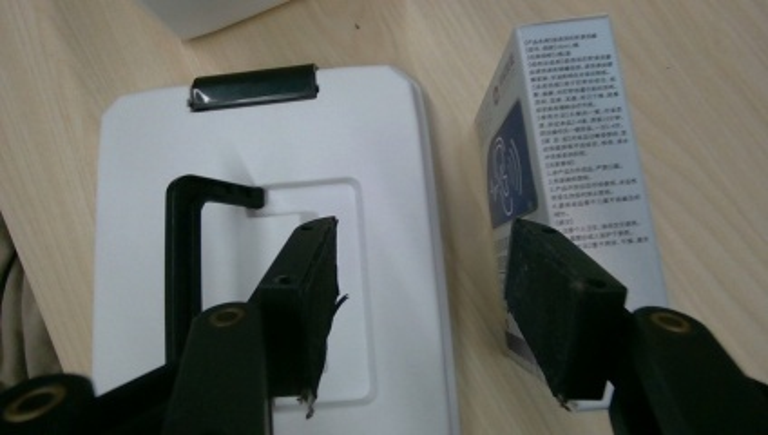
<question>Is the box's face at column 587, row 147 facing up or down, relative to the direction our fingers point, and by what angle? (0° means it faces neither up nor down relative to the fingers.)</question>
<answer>up by 26 degrees</answer>
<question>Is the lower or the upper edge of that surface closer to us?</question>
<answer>the lower edge</answer>
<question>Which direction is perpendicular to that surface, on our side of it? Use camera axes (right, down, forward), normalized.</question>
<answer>x=-0.02, y=-0.15, z=-0.99</answer>
